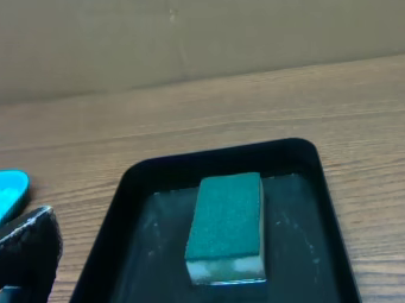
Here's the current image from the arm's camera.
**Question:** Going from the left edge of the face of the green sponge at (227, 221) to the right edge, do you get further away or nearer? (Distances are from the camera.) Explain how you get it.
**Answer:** Normal (right, down, forward): (-0.21, -0.81, -0.55)
Result: Nearer.

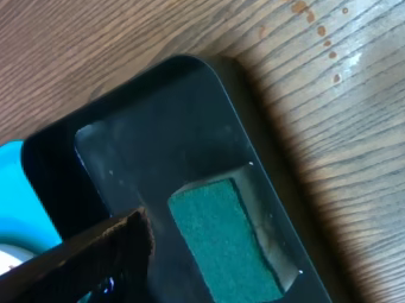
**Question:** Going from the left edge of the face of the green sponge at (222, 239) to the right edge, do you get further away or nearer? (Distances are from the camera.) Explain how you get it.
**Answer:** Normal (right, down, forward): (-0.53, 0.35, -0.78)
Result: Nearer.

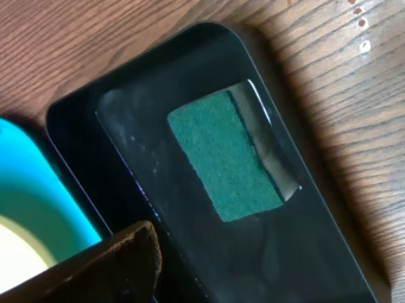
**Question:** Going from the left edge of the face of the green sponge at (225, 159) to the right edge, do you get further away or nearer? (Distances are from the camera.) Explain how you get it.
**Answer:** Normal (right, down, forward): (-0.52, 0.42, -0.75)
Result: Nearer.

